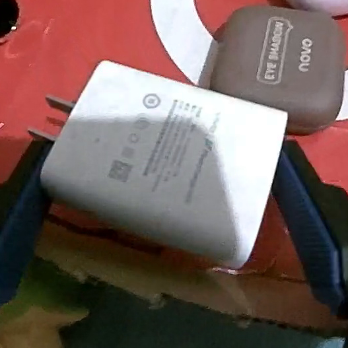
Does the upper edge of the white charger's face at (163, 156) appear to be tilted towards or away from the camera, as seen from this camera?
away

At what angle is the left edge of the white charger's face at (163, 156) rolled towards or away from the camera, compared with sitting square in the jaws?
away by 4 degrees

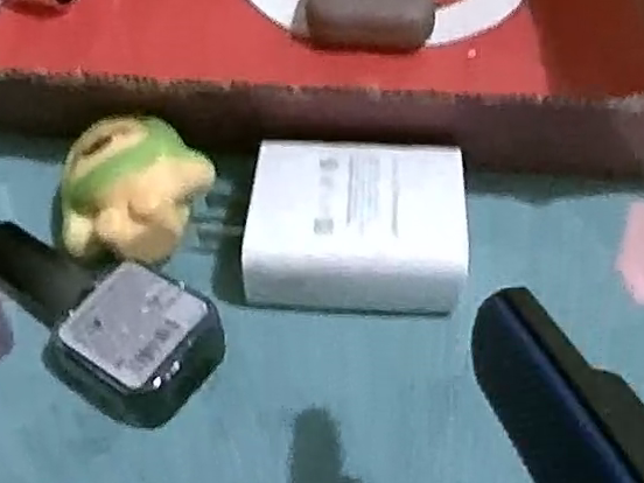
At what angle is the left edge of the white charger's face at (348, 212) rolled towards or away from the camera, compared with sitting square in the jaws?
away by 9 degrees

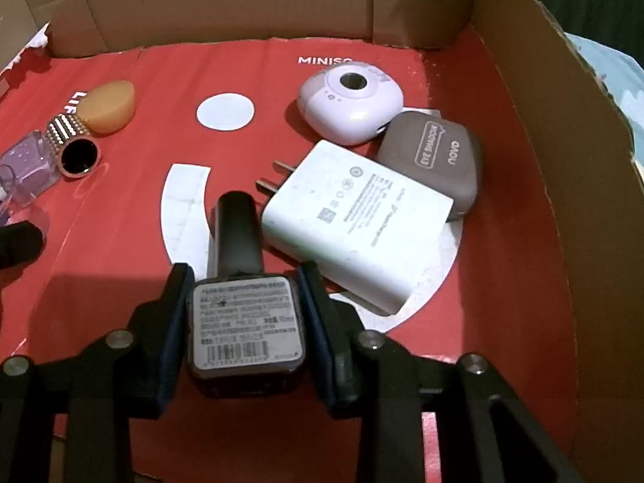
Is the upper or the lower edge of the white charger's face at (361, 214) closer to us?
lower

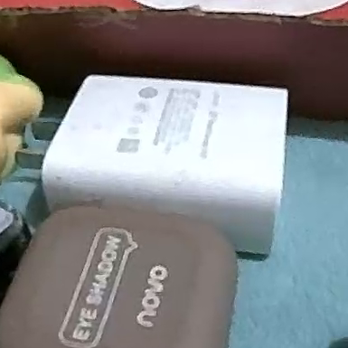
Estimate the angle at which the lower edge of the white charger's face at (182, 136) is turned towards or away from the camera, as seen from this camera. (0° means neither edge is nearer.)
towards by 49 degrees

